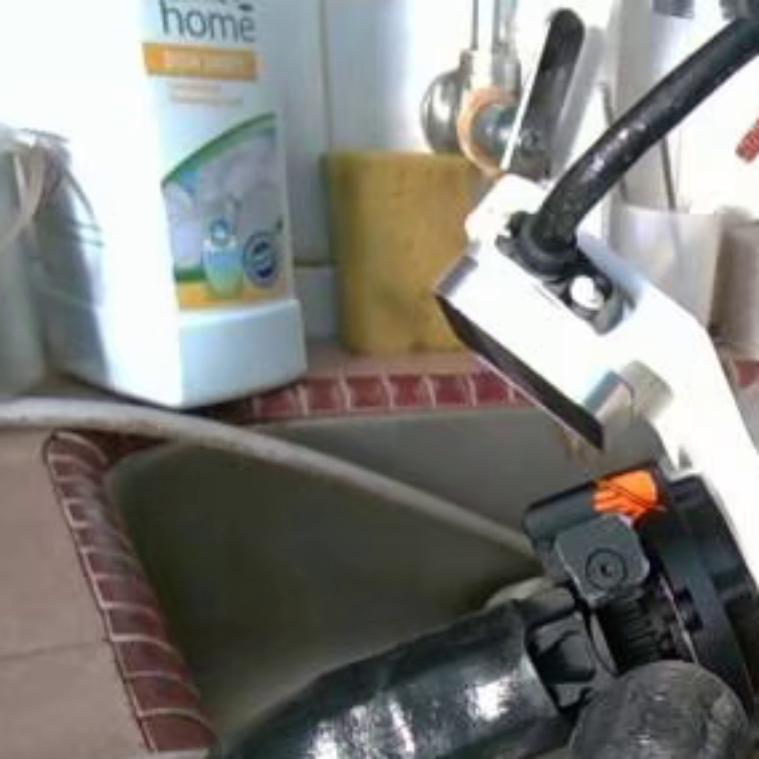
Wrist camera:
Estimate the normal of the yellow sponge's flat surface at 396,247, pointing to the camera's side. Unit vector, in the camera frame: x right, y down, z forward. x=0.31, y=0.21, z=-0.93
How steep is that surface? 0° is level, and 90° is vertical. 86 degrees
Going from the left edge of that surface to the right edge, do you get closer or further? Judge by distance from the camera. further
